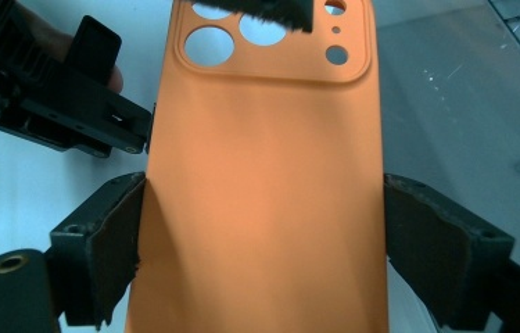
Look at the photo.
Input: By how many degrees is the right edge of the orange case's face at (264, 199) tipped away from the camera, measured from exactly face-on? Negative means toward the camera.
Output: 5
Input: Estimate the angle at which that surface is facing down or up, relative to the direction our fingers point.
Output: 28 deg up
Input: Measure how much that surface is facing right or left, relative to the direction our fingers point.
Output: 2 deg left
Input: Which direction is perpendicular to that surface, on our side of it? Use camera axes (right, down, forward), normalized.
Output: [0.07, -0.17, -0.98]
